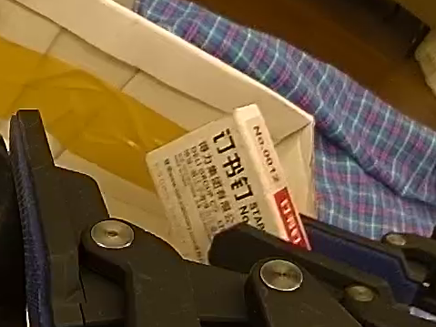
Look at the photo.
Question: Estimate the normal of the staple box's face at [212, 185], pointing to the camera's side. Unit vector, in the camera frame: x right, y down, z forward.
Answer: [-0.46, 0.22, -0.86]

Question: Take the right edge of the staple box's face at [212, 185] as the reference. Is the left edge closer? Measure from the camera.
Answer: Nope.

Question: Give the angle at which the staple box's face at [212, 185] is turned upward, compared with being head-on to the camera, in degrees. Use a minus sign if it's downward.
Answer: -16

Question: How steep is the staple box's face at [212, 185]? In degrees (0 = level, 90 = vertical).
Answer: 80 degrees.

